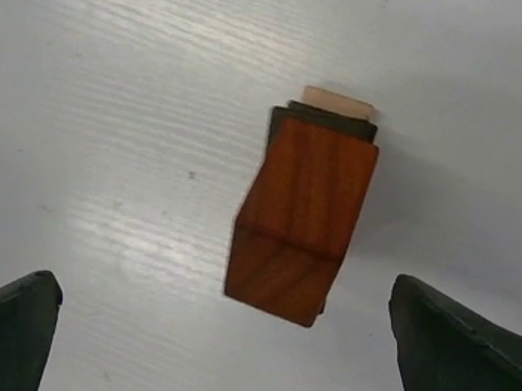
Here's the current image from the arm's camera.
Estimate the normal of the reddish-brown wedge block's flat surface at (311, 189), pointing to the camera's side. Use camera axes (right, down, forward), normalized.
x=-0.09, y=-0.08, z=-0.99
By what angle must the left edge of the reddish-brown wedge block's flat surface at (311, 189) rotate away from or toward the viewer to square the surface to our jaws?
Turn it toward the viewer by 6°.
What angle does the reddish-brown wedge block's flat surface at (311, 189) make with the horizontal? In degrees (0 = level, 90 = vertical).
11°.
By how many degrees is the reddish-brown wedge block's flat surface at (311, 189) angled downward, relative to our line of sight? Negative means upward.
-5
